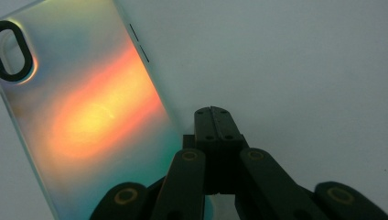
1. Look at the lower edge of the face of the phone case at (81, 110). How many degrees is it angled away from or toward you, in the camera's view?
4 deg toward me
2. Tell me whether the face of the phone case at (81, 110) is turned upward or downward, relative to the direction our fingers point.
upward
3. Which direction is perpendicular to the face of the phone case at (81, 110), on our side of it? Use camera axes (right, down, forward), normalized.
x=0.05, y=-0.07, z=-1.00
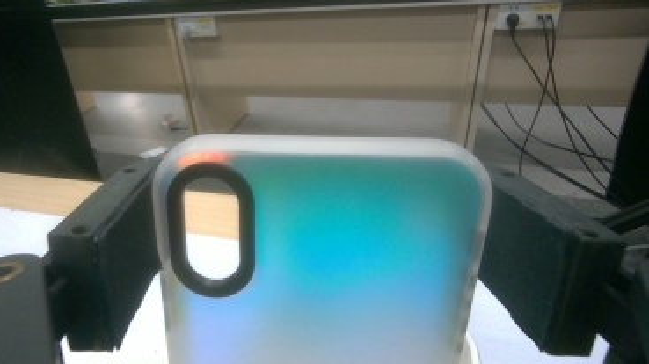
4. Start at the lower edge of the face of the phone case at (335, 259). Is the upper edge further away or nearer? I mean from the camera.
nearer
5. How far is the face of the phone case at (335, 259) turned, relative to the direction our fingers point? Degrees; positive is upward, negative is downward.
-1
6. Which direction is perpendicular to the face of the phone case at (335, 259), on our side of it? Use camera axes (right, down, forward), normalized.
x=0.12, y=0.40, z=-0.91
